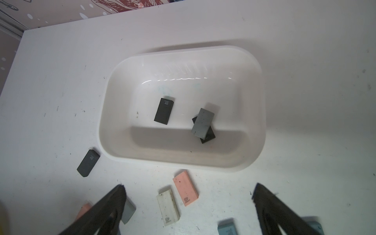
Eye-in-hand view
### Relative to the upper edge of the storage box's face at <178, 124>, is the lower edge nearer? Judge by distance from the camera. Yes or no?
Yes

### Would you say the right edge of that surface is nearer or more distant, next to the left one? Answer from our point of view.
Nearer

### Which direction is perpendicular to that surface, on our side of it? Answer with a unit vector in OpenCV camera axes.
[-0.22, -0.21, -0.95]

